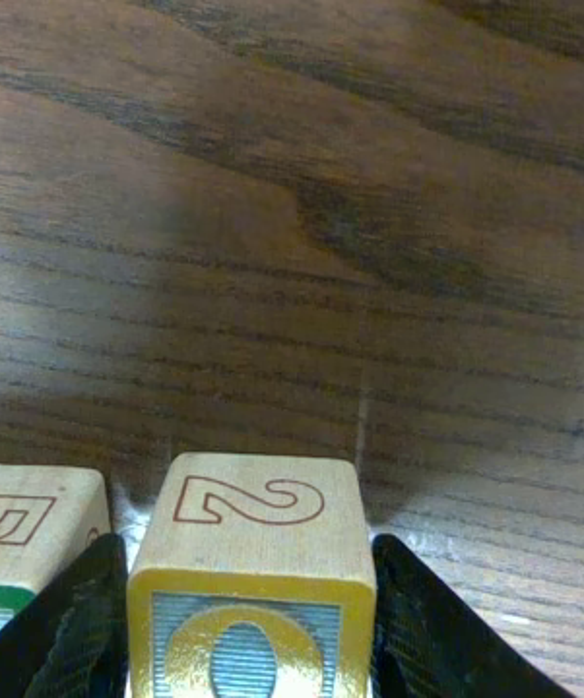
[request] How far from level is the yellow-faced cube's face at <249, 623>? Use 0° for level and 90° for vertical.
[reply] 7°
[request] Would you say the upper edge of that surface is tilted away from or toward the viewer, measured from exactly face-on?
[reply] toward
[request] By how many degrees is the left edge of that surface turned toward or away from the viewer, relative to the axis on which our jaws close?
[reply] away by 4°
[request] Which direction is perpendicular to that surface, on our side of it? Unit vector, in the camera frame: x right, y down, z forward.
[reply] [0.01, 0.19, -0.98]
